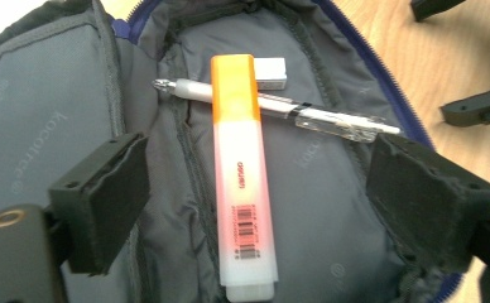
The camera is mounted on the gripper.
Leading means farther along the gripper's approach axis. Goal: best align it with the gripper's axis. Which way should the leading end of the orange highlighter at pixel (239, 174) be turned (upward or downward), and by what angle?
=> Turn it down by 54 degrees
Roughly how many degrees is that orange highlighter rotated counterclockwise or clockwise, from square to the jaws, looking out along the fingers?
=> CCW by 5 degrees
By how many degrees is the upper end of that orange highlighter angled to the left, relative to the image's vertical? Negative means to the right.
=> 4
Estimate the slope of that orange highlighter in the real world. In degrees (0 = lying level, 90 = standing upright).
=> 7 degrees
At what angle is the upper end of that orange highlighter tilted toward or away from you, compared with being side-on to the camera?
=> Away by 16 degrees
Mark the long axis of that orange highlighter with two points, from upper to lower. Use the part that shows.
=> (231, 55) and (248, 301)
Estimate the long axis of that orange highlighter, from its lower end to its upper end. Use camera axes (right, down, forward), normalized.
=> [-0.07, -0.95, 0.31]
